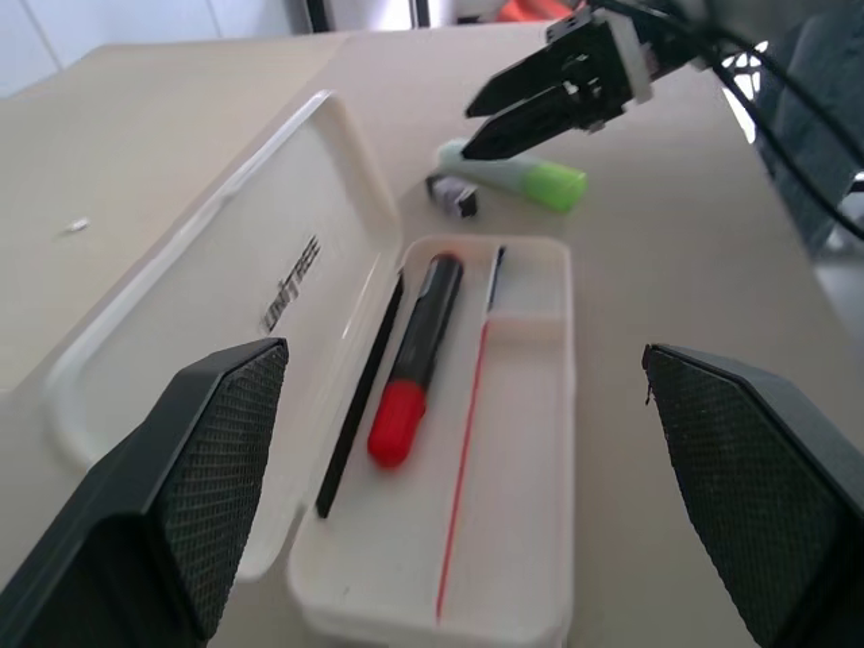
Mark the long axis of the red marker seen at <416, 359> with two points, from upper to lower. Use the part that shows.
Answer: <451, 254> and <381, 467>
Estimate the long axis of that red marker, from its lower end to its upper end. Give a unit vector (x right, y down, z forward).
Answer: x=0.22, y=-0.69, z=0.69
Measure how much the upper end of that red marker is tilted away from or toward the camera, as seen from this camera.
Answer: away by 42 degrees
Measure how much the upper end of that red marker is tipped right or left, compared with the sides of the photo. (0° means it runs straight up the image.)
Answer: right by 18 degrees
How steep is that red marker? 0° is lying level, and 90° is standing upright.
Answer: 1 degree
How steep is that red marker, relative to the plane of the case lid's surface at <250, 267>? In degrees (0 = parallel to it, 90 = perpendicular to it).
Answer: 2 degrees
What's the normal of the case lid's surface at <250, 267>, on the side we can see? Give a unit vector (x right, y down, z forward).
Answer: x=0.94, y=-0.10, z=-0.33
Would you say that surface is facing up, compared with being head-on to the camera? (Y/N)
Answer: Y
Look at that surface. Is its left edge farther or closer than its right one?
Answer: closer
